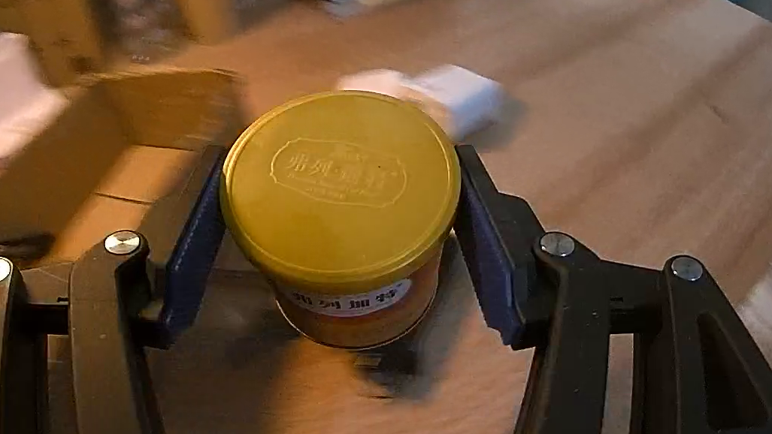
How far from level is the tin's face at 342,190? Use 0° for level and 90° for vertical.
11 degrees.
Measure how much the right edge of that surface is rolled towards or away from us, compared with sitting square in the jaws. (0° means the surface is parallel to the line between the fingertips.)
4 degrees towards us.
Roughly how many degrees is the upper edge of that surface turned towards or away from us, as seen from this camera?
31 degrees away from us.
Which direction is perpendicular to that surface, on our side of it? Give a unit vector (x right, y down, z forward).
x=0.02, y=-0.46, z=-0.89
